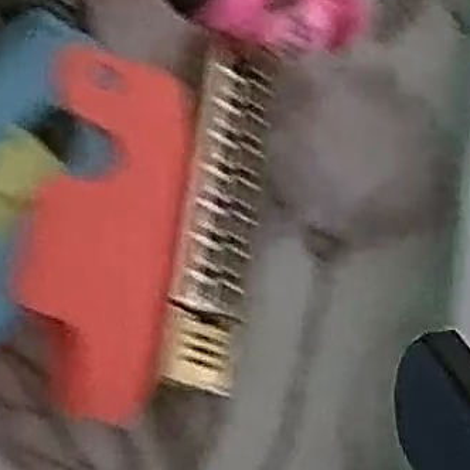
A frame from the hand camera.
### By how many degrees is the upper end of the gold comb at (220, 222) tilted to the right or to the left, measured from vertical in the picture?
Right by 9°

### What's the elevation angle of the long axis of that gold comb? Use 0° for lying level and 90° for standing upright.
1°

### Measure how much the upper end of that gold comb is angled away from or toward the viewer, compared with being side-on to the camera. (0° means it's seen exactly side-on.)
Away by 15°

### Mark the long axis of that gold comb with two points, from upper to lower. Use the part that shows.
(245, 53) and (192, 391)

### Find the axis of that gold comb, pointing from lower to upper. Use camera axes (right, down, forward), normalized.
(0.14, -0.96, 0.23)

